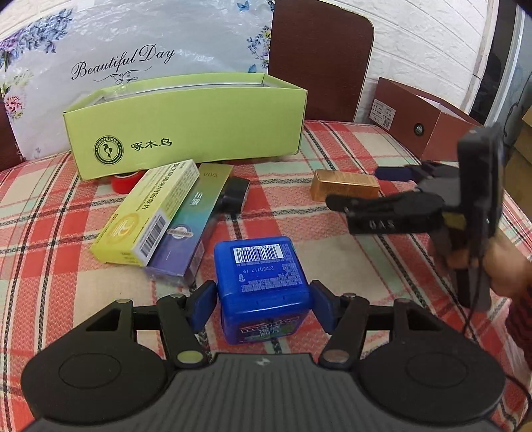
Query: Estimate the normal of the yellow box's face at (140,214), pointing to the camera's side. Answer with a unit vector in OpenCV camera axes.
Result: [-0.26, -0.71, -0.65]
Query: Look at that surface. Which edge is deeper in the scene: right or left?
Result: Left.
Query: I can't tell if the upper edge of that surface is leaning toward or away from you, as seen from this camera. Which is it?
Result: Away.
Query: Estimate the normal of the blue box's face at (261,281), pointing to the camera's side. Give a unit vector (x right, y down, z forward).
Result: [0.09, -0.71, -0.70]
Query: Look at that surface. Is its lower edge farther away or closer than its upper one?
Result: Closer.
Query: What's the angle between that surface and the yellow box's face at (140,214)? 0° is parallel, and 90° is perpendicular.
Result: 20 degrees.
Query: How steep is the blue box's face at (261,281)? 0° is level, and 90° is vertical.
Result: 3 degrees.
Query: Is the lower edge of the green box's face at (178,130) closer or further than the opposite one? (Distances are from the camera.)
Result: Further.
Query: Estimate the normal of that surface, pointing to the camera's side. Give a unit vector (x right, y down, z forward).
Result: [0.31, 0.65, -0.69]
